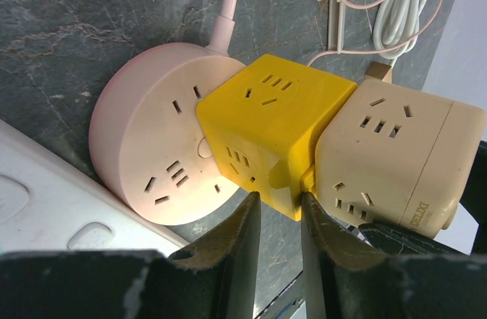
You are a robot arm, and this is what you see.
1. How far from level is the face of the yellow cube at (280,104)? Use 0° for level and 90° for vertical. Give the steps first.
Normal (right, down, forward): (-0.22, -0.60, -0.77)
Up: (0.69, 0.40, -0.60)
Result: 86 degrees
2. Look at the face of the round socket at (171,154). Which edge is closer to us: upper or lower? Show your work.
Normal (right, down, forward): (0.71, 0.38, -0.59)
Result: upper
